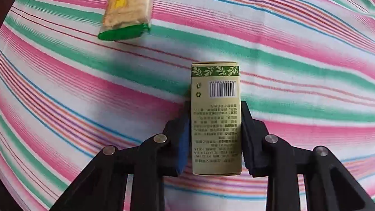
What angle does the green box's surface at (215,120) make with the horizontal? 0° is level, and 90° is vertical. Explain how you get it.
Normal (right, down, forward): [-0.19, -0.05, -0.98]
Up: [-0.03, -0.10, -0.99]
Result: 9°
